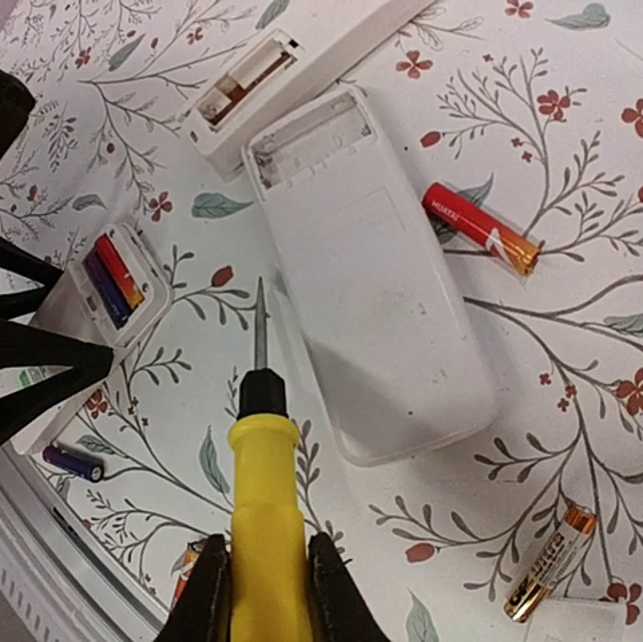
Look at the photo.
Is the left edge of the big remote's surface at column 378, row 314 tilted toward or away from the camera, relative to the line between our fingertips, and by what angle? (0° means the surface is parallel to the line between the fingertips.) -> away from the camera by 29°
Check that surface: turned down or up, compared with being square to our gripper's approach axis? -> up
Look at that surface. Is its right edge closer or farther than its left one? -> closer
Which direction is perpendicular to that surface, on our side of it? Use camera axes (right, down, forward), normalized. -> (-0.39, -0.10, -0.92)
